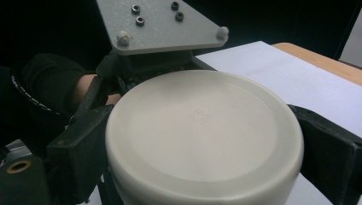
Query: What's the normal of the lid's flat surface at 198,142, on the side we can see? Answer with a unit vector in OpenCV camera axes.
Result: [-0.01, -0.76, -0.65]
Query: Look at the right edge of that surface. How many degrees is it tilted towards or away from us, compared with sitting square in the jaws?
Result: 1 deg towards
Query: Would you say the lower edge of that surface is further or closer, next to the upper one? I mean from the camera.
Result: closer
